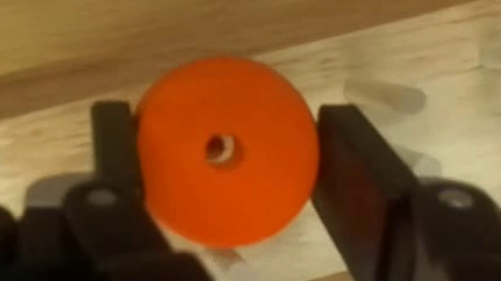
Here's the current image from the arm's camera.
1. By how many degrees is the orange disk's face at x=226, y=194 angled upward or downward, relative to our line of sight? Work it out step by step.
Normal (right, down, forward): (0.23, -0.09, -0.97)
Result: 2° up
